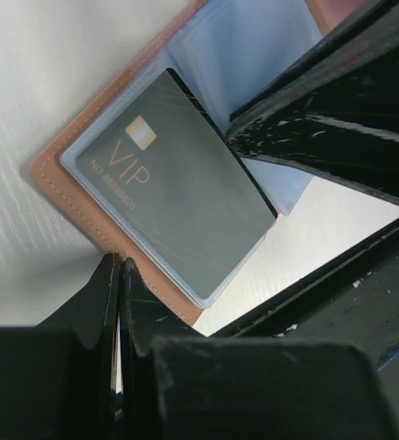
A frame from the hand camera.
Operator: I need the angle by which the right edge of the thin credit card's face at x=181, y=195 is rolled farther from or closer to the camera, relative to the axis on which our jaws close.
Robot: farther by 20°
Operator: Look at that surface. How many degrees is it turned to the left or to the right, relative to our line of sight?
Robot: right by 30°
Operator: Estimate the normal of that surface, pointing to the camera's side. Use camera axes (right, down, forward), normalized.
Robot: x=0.54, y=0.11, z=-0.84
